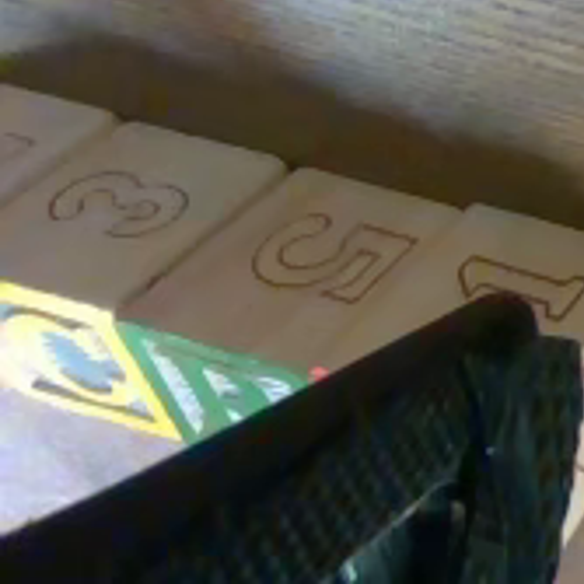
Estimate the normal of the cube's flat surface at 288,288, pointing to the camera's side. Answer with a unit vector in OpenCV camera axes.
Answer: x=-0.34, y=-0.62, z=-0.70
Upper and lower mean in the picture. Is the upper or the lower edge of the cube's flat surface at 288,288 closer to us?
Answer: the lower edge
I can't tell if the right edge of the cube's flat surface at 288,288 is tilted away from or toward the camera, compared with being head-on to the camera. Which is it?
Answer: toward the camera
